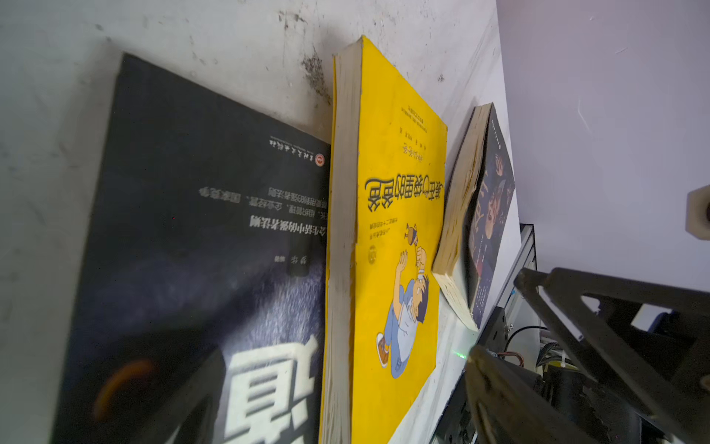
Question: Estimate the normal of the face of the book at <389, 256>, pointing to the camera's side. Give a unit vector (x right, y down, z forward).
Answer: x=0.82, y=0.03, z=-0.58

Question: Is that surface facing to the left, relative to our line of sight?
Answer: No

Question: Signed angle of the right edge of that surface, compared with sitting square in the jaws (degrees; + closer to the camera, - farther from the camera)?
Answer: -52

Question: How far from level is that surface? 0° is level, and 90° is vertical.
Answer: 9 degrees

